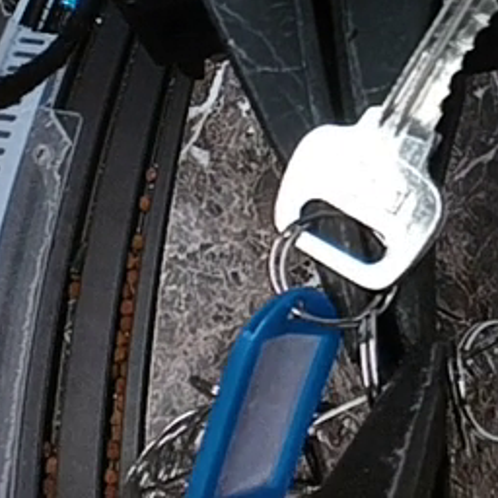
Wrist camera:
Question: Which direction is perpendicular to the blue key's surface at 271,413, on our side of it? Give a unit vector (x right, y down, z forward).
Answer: x=0.63, y=0.21, z=-0.75

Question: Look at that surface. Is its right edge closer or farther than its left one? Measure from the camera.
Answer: farther

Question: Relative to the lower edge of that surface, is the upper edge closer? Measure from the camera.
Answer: yes

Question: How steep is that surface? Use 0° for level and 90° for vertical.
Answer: 54 degrees

